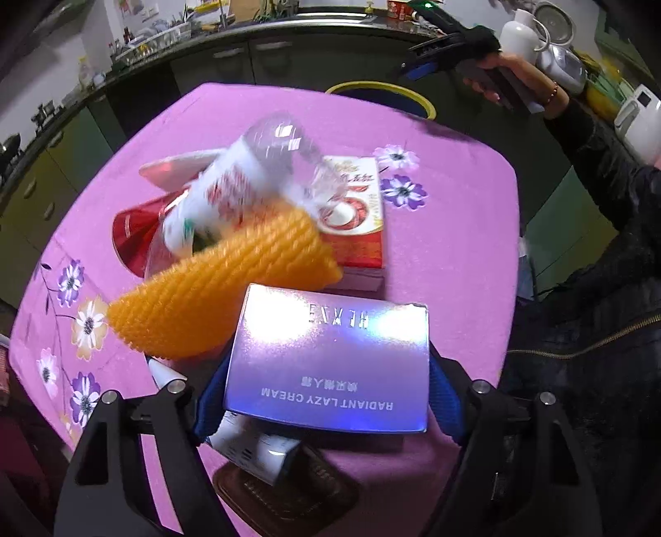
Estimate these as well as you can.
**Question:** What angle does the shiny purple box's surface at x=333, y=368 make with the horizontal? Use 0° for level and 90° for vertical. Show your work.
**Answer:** Normal (right, down, forward): x=0.05, y=-0.51, z=-0.86
Up: x=0.00, y=-0.46, z=-0.89
Result: 4 degrees

